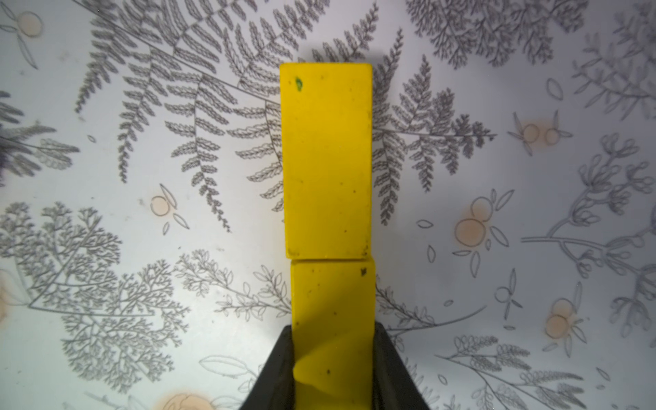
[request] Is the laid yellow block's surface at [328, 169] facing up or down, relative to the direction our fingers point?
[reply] Up
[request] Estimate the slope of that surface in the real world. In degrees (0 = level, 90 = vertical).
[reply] 2 degrees
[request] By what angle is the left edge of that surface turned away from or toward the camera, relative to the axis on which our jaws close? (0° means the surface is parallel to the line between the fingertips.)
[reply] 0 degrees
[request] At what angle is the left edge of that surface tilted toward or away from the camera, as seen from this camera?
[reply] 0 degrees
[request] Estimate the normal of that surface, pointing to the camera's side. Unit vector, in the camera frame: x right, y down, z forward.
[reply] [-0.01, 0.09, -1.00]
